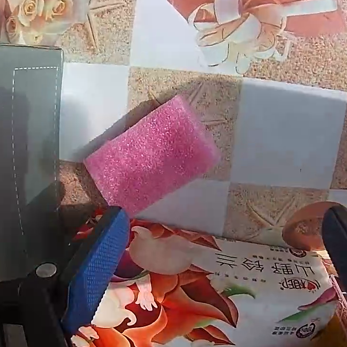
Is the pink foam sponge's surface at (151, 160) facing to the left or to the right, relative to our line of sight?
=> Left
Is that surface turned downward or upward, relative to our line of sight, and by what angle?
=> Down by 18°
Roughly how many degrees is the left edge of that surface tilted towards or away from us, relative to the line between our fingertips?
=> 0°
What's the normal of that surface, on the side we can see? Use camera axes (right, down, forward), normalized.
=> x=-0.16, y=0.34, z=-0.93
